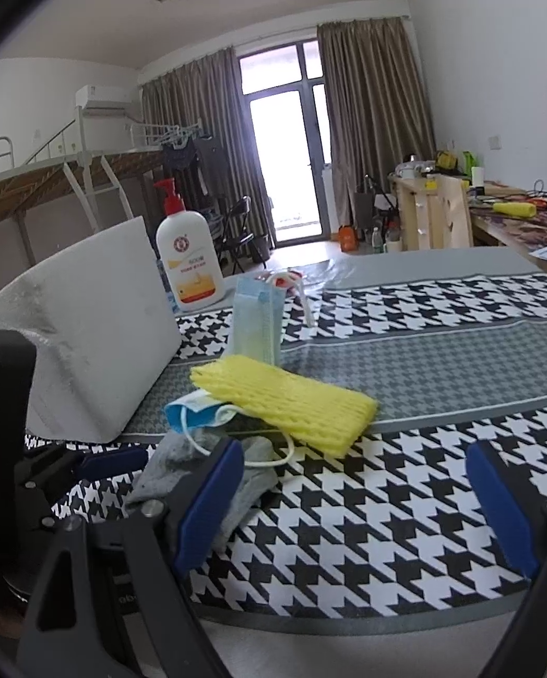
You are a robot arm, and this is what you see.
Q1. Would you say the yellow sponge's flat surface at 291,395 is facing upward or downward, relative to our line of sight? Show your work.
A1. Normal (right, down, forward): x=0.10, y=-0.93, z=-0.37
Result: upward

